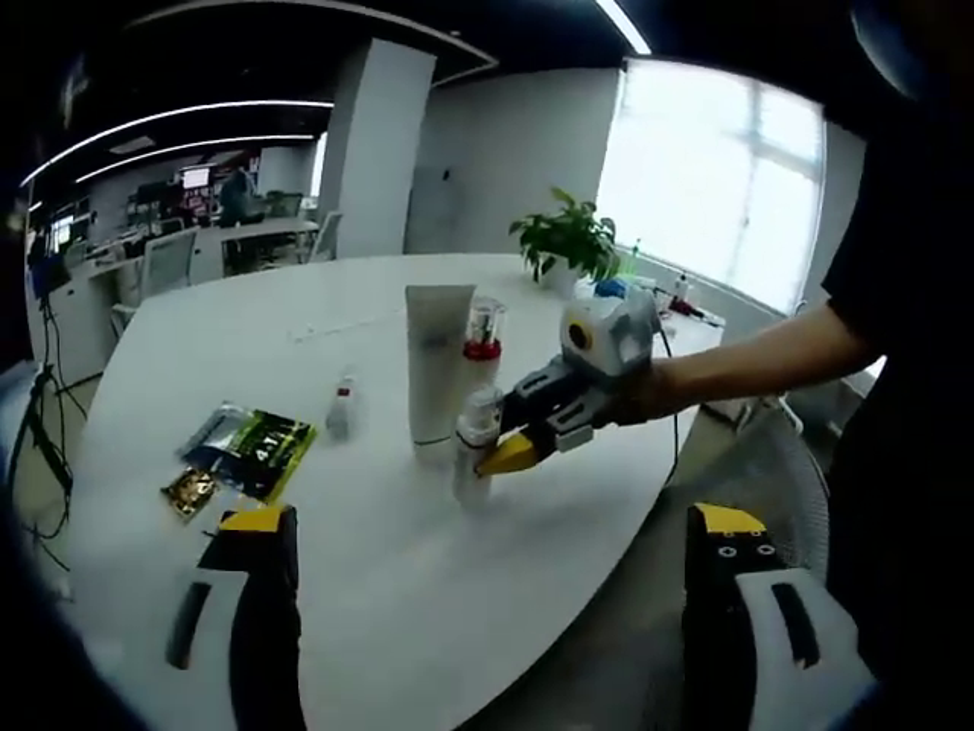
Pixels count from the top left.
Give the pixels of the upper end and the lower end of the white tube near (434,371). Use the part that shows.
(443,282) and (429,459)

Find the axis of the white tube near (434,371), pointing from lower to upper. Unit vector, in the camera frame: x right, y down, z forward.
(0.14, -0.89, -0.44)

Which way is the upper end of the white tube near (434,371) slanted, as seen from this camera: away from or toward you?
Toward me

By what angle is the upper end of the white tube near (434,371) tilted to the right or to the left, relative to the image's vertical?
5 degrees to the right

